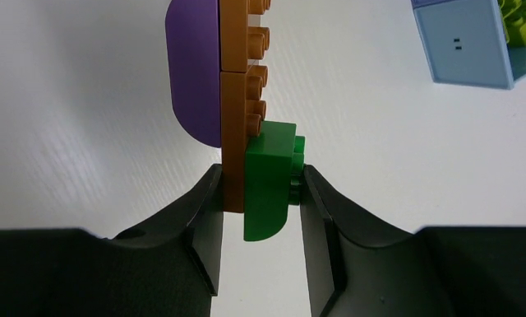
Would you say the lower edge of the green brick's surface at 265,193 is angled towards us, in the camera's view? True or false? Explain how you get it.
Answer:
Normal (right, down, forward): (-0.10, 0.55, -0.83)
Result: false
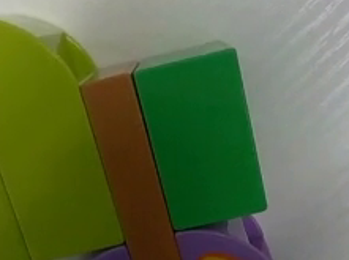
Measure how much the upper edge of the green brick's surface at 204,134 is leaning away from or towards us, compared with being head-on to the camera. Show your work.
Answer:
Normal (right, down, forward): (0.04, 0.12, -0.99)
Result: towards by 8°
